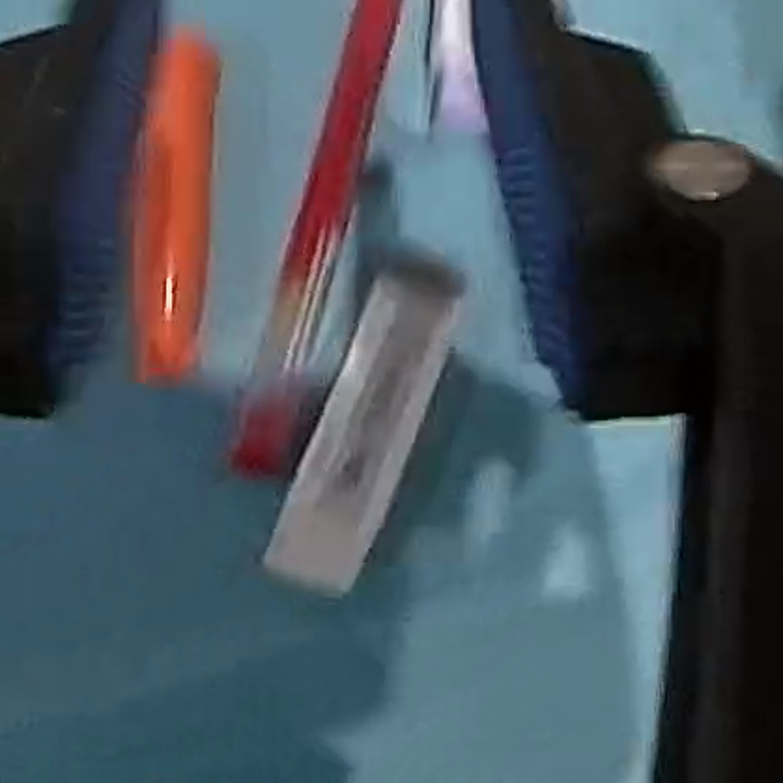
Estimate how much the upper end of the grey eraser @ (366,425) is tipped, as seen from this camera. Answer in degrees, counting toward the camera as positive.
-7
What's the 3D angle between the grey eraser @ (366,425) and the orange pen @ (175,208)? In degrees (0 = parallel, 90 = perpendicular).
19 deg
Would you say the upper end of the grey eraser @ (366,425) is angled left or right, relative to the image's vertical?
right
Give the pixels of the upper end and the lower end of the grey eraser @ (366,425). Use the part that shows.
(429,256) and (299,590)
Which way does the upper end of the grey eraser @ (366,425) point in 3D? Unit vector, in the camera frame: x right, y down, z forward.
(0.32, -0.94, 0.16)
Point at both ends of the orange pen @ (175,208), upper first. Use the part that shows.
(190,30) and (163,384)
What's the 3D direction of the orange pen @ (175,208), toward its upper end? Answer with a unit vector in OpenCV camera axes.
(-0.01, -0.99, 0.14)
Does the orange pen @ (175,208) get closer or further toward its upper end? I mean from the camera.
further
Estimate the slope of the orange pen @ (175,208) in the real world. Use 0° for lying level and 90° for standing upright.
0 deg
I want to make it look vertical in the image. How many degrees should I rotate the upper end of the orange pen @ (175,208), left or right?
turn it 4 deg left
